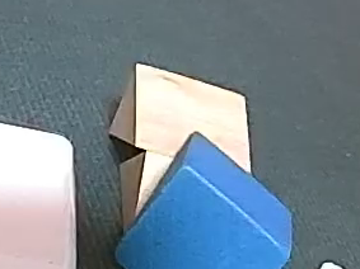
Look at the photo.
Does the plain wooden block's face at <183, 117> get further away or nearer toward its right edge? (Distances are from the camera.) Further away
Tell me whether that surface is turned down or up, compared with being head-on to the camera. Up
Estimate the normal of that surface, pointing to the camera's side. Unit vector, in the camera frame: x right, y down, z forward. (0.35, -0.63, -0.69)
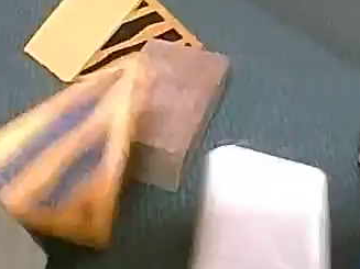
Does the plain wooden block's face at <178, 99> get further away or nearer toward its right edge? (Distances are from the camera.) Further away
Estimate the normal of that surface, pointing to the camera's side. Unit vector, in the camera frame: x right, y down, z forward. (0.20, -0.76, -0.61)
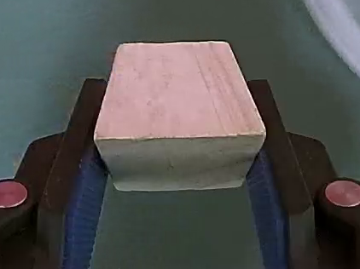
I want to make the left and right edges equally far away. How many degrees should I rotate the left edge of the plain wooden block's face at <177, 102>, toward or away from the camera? Turn it away from the camera by 1°
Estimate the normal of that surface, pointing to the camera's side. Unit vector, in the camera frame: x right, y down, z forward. (0.01, -0.80, -0.60)
